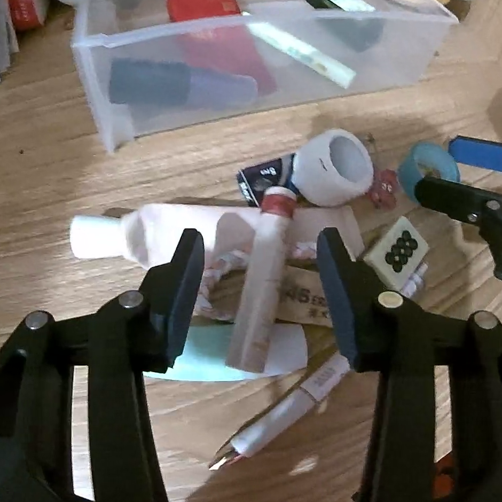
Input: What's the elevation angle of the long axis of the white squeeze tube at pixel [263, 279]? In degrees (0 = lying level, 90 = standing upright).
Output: 3°
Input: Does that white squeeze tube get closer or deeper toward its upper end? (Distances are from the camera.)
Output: Deeper
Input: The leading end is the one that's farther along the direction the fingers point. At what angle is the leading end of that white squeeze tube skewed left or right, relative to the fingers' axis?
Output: 13° right
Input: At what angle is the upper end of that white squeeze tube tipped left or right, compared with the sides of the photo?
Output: 11° right
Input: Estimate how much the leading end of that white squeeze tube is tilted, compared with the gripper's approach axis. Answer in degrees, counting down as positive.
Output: -34
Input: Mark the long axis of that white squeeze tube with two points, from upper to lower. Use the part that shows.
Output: [280, 186] and [244, 370]
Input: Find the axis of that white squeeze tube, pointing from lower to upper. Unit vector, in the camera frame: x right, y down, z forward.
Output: [0.20, -0.89, 0.40]
